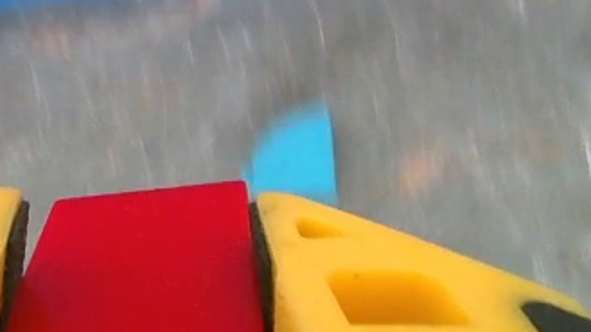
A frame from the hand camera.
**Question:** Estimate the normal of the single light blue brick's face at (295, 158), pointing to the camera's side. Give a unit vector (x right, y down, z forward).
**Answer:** (-0.08, -0.04, -1.00)

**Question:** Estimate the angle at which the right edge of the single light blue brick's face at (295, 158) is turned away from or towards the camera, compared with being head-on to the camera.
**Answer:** 4° towards

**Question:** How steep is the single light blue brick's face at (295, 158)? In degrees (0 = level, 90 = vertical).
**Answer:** 2°

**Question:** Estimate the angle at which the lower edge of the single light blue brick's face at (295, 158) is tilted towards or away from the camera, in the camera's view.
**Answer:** 3° towards

